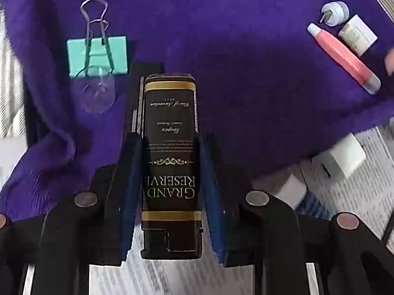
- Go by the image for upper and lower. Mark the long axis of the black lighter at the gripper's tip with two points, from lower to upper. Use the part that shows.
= column 171, row 259 and column 172, row 74
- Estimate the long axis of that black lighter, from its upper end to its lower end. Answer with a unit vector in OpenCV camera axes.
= [0.03, 0.97, -0.25]
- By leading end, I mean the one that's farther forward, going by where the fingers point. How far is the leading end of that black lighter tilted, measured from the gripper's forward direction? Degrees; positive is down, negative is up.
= -45
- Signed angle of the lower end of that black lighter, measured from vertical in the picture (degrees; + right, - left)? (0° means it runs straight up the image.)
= 0
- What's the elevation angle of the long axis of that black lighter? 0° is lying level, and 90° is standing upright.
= 2°.
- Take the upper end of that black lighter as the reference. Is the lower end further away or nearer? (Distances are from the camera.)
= Nearer.
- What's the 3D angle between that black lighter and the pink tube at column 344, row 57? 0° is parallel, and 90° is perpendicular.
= 43°.
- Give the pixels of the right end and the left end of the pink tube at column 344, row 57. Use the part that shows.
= column 378, row 90 and column 308, row 25
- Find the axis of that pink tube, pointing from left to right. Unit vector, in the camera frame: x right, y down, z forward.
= [0.69, 0.72, -0.09]
